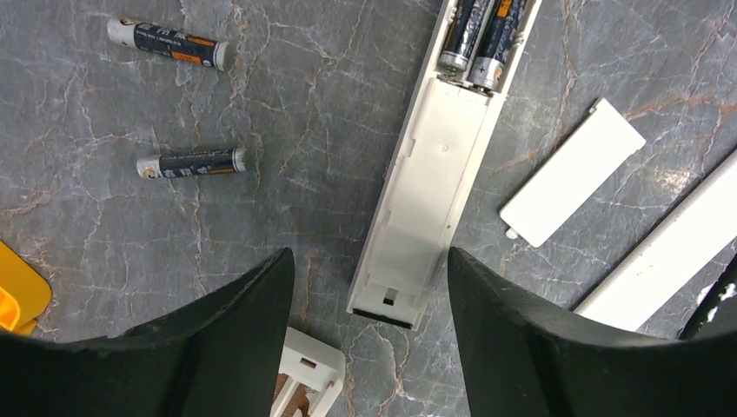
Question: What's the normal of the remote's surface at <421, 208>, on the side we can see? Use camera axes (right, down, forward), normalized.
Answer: x=0.03, y=0.23, z=-0.97

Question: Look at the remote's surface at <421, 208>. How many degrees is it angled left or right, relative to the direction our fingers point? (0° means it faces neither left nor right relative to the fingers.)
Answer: 3 degrees right

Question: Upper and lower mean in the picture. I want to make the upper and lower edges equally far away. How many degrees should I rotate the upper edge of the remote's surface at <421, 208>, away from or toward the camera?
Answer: turn it 13 degrees away from the camera

